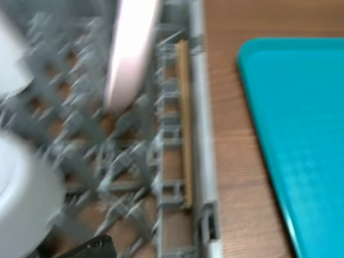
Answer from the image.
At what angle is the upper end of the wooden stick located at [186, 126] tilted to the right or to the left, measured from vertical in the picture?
3° left.
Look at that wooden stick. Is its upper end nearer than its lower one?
No.
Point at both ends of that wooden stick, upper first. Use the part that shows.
[181, 40] and [190, 207]
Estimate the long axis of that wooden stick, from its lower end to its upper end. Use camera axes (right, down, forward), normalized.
(-0.01, -0.80, 0.60)
